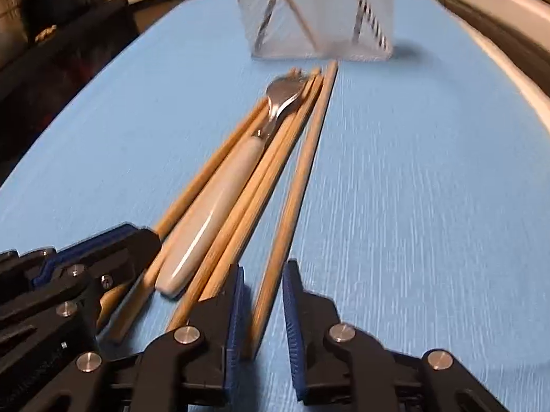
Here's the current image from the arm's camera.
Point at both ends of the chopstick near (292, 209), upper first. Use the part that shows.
(333, 60) and (246, 355)

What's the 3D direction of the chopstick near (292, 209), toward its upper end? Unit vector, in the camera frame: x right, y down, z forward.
(0.26, -0.75, 0.61)

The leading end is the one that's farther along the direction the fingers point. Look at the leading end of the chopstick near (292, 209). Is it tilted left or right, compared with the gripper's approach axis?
right

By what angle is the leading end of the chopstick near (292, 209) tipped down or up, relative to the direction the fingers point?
35 degrees up

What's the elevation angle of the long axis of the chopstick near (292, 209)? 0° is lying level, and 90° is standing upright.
0 degrees

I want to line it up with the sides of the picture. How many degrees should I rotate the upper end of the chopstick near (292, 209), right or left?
turn it 16 degrees left

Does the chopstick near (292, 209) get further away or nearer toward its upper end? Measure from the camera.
further away

